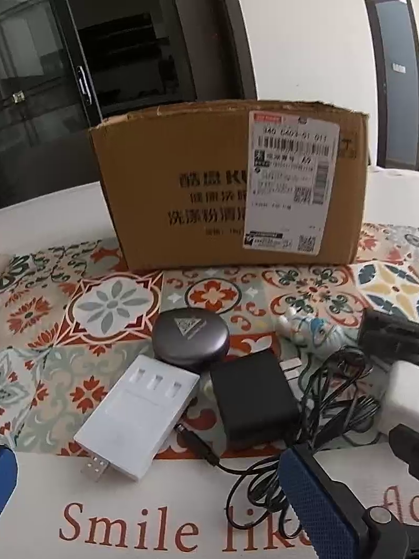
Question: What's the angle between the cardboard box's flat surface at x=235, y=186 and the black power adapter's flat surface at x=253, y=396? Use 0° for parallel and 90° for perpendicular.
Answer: 84 degrees

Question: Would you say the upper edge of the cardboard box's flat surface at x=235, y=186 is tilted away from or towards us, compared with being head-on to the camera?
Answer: towards

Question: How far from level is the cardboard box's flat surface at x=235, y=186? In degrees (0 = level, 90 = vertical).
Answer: 89 degrees

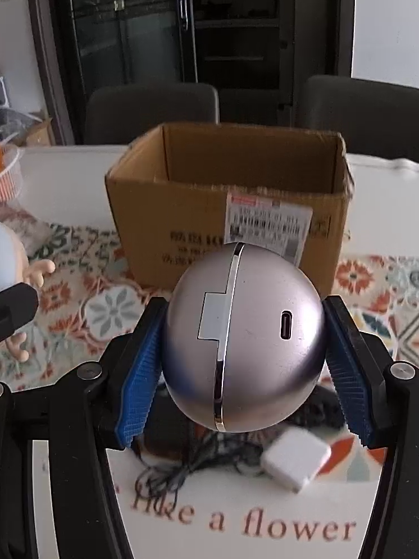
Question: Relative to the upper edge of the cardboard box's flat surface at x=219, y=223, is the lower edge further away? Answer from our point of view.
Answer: yep

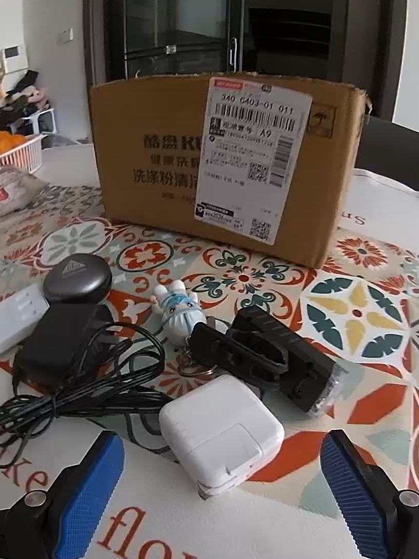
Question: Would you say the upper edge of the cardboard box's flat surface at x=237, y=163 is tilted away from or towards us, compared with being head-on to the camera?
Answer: towards

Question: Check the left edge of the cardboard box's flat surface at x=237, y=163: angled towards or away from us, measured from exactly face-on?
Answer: away

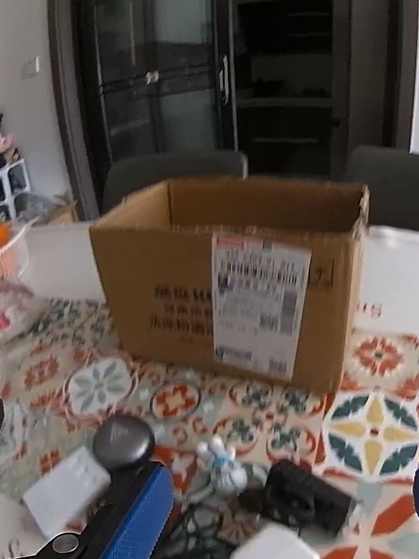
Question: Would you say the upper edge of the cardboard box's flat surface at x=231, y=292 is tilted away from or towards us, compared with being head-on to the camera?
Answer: towards

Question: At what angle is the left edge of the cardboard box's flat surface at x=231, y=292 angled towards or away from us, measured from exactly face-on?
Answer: 25 degrees away

